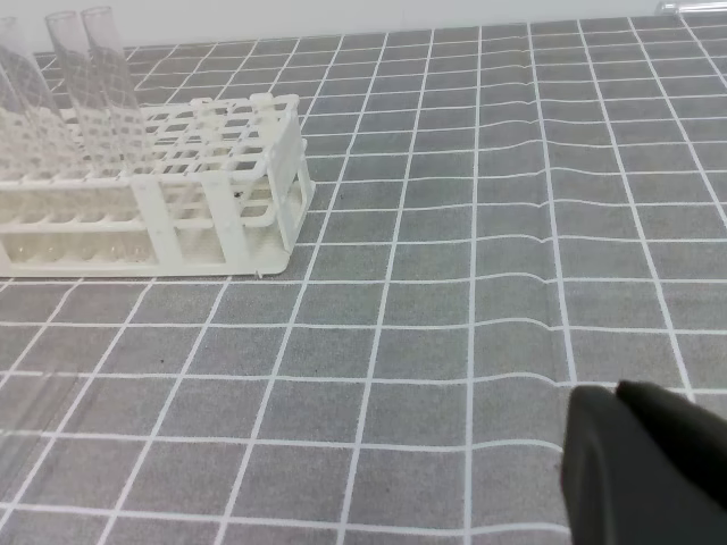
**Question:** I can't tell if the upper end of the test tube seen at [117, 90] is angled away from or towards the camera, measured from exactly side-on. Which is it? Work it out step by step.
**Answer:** Ends: upper [92, 8]; lower [141, 167]
Axis, lower to upper (right, down, forward): (-0.09, -0.82, -0.57)
Result: towards the camera

